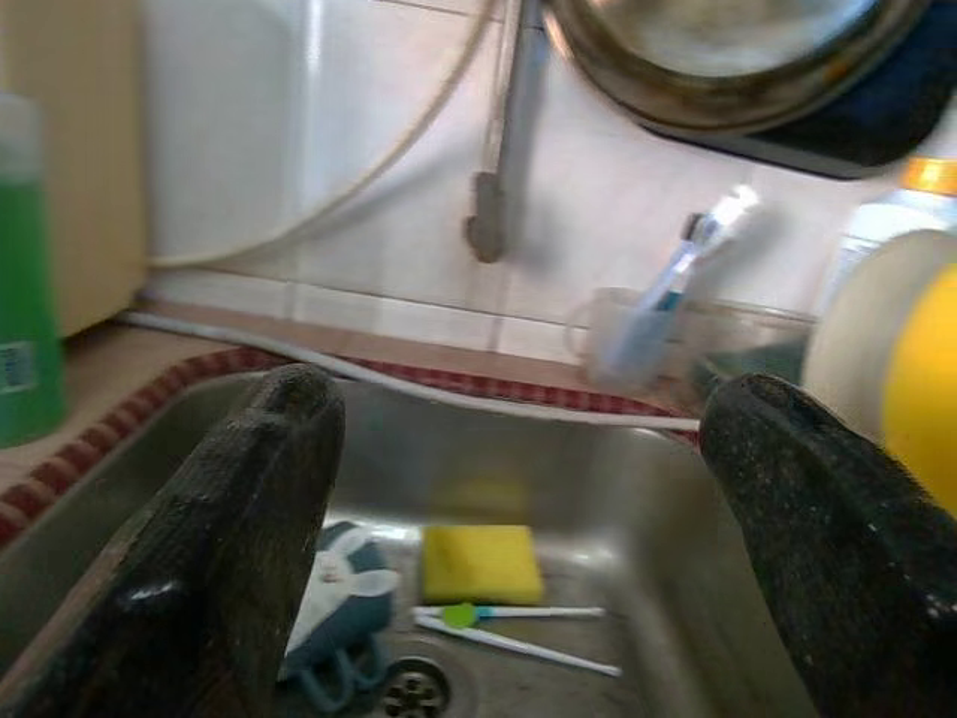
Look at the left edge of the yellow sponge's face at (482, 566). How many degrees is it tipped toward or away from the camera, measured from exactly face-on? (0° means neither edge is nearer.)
7° toward

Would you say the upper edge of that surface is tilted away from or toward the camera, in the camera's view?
Away

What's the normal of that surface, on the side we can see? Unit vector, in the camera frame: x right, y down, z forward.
(0.10, -0.78, -0.62)

